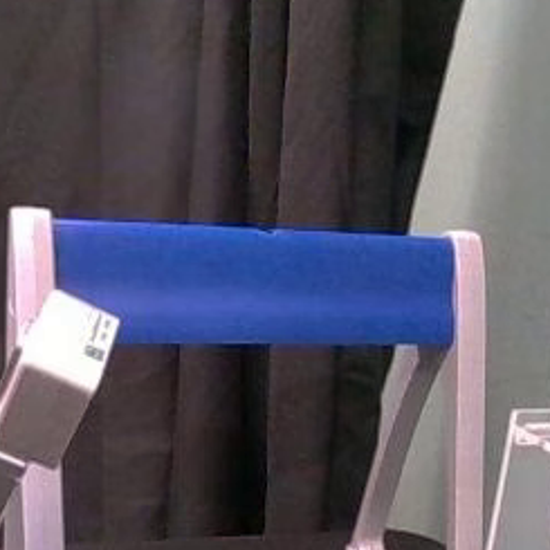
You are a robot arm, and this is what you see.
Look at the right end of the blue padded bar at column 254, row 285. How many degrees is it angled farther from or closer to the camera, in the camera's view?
22° farther.
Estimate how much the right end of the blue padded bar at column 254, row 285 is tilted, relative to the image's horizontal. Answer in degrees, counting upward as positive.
-3
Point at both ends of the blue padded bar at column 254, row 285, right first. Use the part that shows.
column 457, row 298 and column 52, row 274
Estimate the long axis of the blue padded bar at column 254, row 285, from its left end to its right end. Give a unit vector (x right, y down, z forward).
[0.92, 0.06, 0.38]
